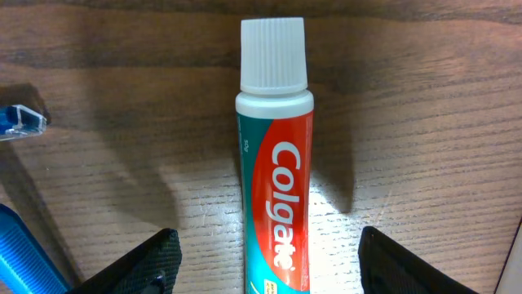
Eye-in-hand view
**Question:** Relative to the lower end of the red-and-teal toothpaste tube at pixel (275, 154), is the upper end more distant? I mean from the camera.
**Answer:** No.

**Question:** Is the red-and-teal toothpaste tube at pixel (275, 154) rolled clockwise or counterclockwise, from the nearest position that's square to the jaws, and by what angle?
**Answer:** 2° counterclockwise.

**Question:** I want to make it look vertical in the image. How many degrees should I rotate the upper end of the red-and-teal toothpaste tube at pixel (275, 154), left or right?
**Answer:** Turn it 1° right.

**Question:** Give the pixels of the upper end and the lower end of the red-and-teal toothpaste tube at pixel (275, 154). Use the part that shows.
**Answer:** (272, 18) and (277, 293)

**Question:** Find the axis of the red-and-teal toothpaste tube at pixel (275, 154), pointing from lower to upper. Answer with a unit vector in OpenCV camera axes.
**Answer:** (-0.03, -0.93, -0.36)

